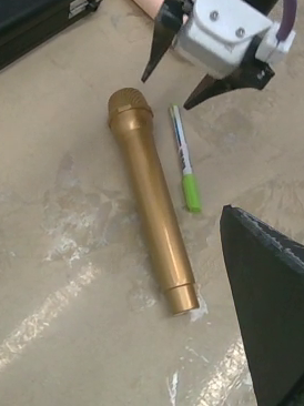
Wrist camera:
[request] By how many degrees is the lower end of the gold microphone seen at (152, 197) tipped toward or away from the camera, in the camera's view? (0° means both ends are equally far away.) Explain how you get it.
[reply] Ends: lower (185, 311); upper (121, 89)
Axis, upper to lower (right, down, forward): [0.26, 0.91, -0.32]
Result: Toward the camera by 20°
